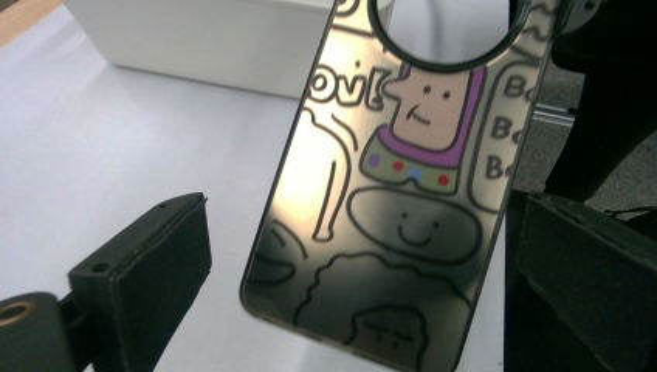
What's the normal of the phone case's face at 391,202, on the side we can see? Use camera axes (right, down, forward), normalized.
[-0.12, -0.12, -0.99]

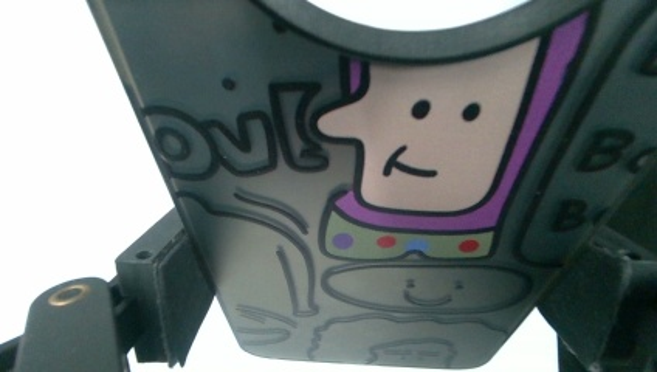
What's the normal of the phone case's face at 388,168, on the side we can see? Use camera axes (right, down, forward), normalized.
[-0.07, 0.68, -0.73]

